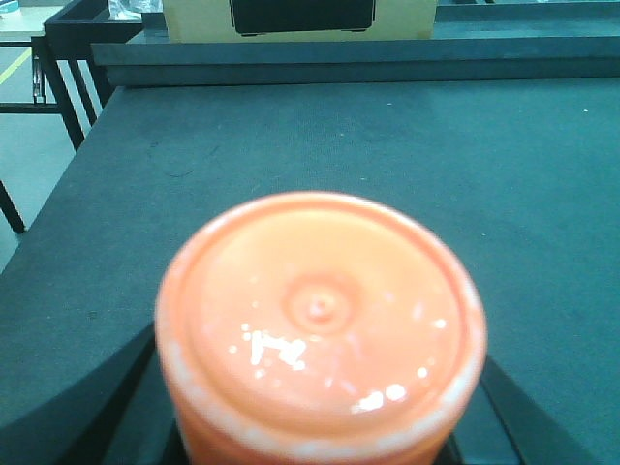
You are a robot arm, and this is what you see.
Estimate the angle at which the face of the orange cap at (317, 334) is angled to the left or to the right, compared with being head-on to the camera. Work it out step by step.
Normal (right, down, forward): x=0.03, y=-0.67, z=-0.74
Result: 3° right.
